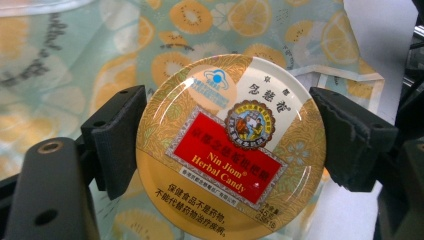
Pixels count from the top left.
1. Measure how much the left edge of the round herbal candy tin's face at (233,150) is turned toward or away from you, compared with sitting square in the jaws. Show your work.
Normal (right, down, forward): x=0.04, y=0.04, z=-1.00
Line between the fingertips: x=1.00, y=0.00, z=0.00
Result: Toward by 2 deg
